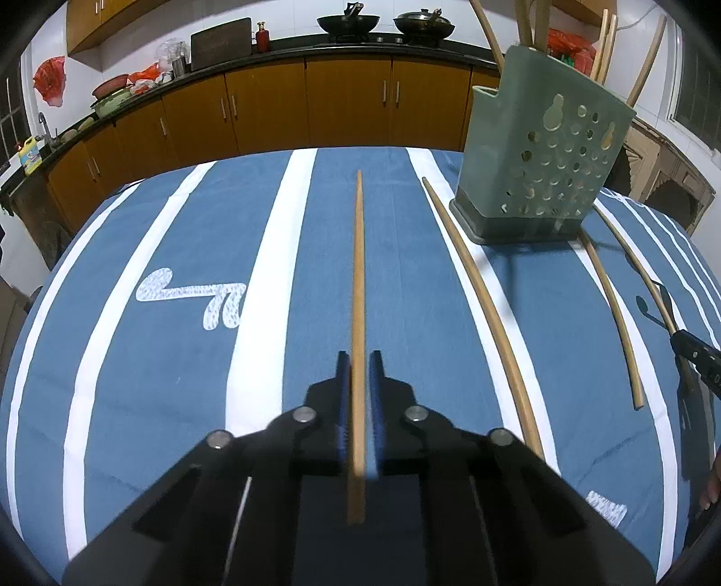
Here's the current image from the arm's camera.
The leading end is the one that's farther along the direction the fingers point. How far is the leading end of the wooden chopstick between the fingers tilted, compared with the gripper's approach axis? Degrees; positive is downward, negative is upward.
-36

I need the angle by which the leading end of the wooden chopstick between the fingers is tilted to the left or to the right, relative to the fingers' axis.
0 degrees.

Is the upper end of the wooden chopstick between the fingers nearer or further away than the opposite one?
Further away.

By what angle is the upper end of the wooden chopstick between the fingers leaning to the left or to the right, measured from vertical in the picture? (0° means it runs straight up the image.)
0 degrees.

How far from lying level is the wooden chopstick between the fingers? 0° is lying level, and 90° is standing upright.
1 degree.

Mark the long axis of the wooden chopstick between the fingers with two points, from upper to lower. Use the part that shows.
column 359, row 170 and column 357, row 524

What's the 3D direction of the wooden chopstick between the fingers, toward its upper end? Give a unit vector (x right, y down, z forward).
(0.00, -0.77, 0.63)

